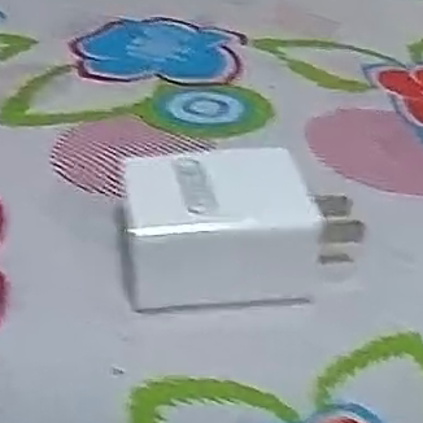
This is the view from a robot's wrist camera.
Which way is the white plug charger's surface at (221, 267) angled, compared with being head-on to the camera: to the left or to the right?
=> right
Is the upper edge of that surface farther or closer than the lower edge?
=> closer
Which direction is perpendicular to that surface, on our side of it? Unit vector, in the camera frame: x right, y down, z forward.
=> [0.13, 0.50, -0.86]
